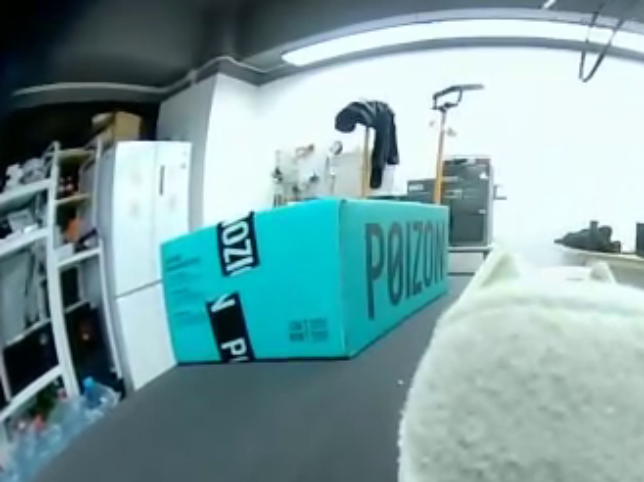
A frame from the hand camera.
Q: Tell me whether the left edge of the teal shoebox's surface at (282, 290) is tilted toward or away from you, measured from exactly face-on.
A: Away.
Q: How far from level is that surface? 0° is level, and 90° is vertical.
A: 89 degrees.
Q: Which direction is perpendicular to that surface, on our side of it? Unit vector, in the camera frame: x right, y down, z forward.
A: [-0.49, 0.06, -0.87]
